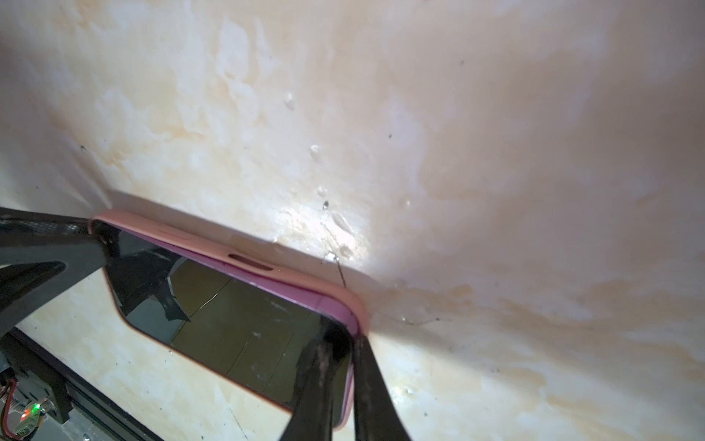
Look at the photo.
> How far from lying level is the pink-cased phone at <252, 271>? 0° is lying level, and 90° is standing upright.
1°
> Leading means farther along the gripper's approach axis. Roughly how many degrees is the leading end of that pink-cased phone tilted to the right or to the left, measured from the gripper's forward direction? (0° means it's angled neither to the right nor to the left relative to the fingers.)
71° left
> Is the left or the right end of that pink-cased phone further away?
left
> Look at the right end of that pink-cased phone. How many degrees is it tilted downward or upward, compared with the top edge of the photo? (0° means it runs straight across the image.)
21° down
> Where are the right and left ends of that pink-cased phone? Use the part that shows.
<372, 316> and <96, 211>
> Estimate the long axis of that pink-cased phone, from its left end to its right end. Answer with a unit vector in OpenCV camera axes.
[0.95, 0.26, -0.17]
